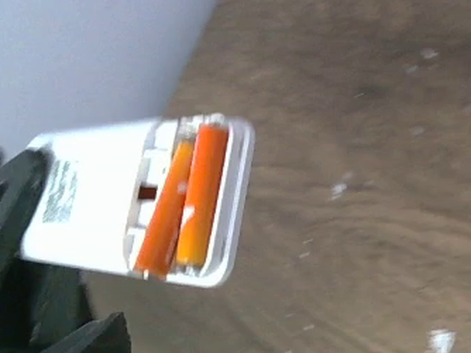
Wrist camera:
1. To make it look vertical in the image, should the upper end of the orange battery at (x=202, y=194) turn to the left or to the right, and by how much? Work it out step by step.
Ends: upper (x=214, y=124); lower (x=190, y=266)
Result: Turn it 10 deg to the left.
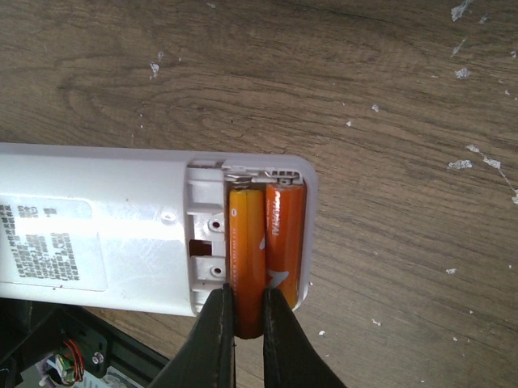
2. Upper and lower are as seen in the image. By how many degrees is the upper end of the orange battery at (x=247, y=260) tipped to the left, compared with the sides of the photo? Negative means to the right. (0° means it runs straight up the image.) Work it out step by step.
Ends: upper (x=245, y=189); lower (x=249, y=338)
Result: 2
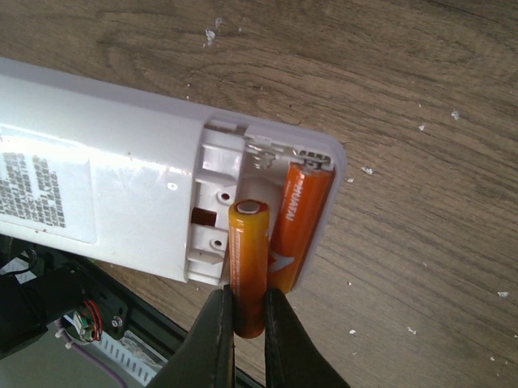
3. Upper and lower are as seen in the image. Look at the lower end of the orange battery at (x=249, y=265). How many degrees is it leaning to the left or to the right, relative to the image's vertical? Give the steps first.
Ends: lower (x=249, y=337); upper (x=248, y=200)
Result: 0 deg.
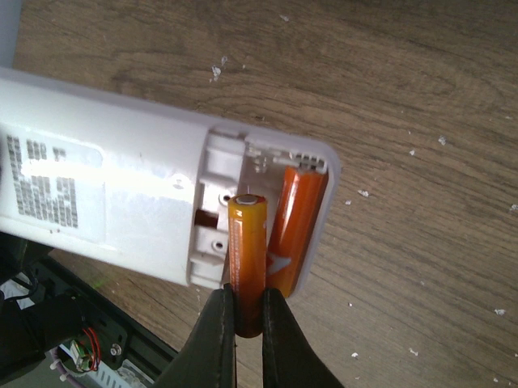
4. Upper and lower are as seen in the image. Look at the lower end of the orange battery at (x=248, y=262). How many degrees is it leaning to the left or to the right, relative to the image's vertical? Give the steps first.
Ends: lower (x=247, y=337); upper (x=248, y=194)
Result: 0 deg.
